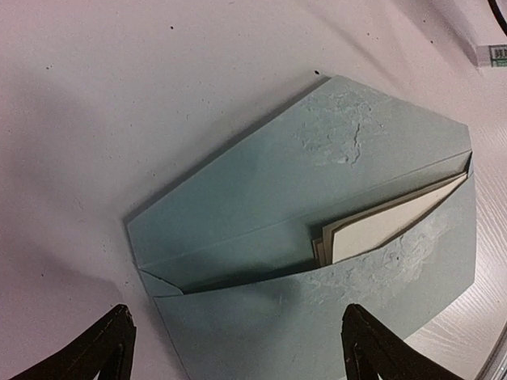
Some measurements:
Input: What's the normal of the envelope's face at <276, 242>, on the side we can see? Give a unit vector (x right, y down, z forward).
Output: (0.25, 0.03, -0.97)
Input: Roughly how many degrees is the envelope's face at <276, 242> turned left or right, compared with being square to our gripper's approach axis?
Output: 13 degrees right
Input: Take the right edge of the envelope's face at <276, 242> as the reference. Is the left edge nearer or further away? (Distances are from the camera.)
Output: nearer
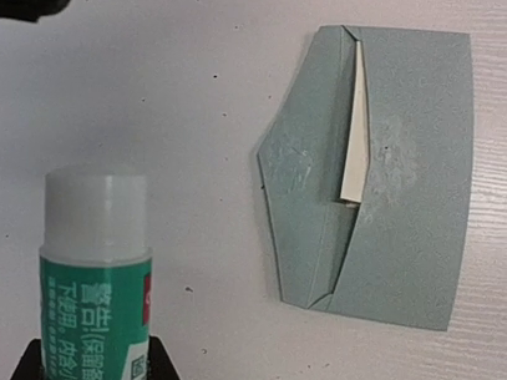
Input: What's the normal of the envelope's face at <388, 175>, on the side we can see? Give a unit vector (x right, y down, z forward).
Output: (-0.25, -0.12, -0.96)
